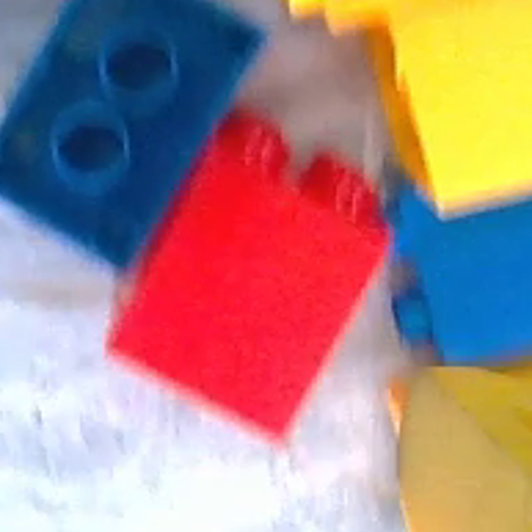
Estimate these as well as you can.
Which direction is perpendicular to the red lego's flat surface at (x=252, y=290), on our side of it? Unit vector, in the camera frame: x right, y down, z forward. (0.05, 0.28, -0.96)
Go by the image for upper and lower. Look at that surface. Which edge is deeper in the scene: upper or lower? lower
